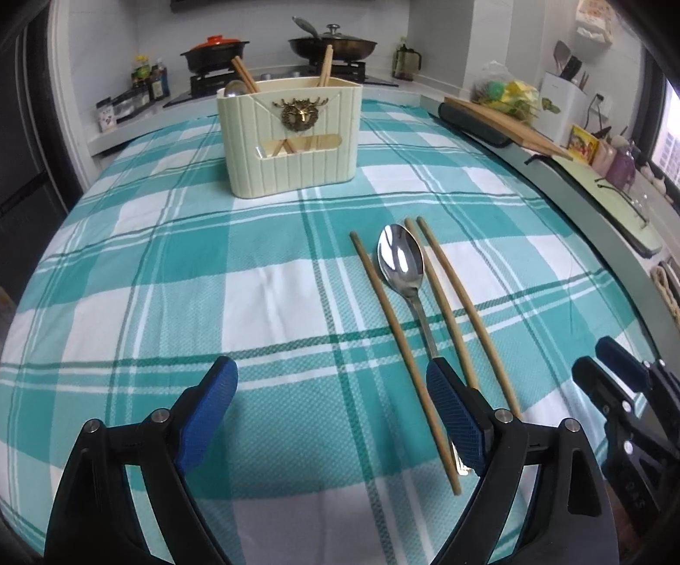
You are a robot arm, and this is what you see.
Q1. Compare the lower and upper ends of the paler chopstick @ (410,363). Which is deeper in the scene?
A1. upper

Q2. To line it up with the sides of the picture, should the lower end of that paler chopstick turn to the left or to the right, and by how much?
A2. turn it left by 22°

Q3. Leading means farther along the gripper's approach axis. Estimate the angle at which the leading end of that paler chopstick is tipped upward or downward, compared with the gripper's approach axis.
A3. up by 35°

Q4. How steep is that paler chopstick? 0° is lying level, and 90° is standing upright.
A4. 0°

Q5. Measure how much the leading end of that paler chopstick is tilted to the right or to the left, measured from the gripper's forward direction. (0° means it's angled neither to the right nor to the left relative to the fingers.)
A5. left by 17°

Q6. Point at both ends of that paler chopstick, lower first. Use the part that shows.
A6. (459,495) and (352,232)

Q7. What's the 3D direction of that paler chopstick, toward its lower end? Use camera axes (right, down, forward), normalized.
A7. x=0.26, y=0.74, z=-0.62

